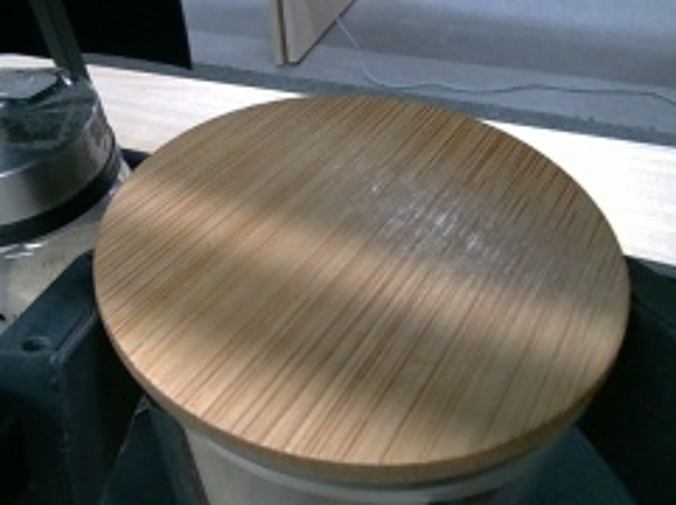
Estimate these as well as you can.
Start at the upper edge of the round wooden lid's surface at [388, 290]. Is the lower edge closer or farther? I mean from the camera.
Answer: closer
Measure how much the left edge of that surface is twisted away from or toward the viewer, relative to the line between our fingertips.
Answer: 1° away from the viewer
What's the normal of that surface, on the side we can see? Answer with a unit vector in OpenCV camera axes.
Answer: x=0.05, y=-0.67, z=-0.74
